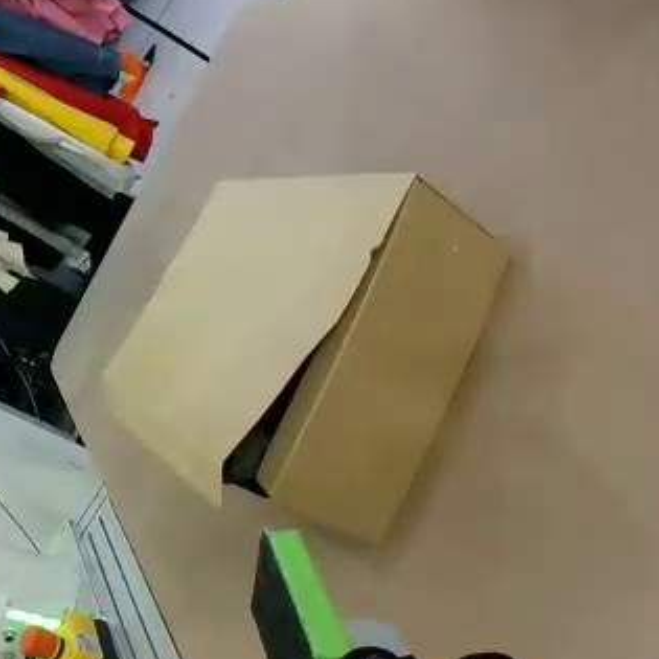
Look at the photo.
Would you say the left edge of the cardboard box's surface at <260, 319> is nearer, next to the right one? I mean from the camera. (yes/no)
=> no
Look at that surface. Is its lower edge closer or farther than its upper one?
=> closer
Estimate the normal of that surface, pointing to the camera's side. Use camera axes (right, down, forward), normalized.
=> [-0.71, -0.44, -0.55]
